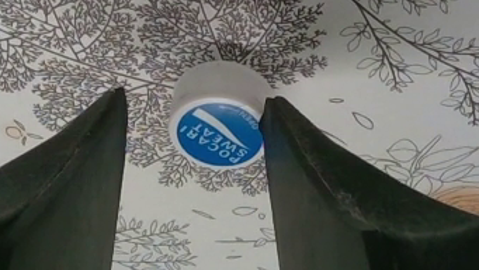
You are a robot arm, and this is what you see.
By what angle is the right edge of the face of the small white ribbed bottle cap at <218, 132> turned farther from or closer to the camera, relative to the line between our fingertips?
3 degrees closer

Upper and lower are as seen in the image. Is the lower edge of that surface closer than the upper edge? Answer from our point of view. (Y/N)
N

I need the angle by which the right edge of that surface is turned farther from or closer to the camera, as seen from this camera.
3 degrees closer

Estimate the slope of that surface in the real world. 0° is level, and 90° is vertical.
6 degrees

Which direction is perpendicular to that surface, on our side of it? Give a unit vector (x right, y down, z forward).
[0.00, 0.64, -0.77]

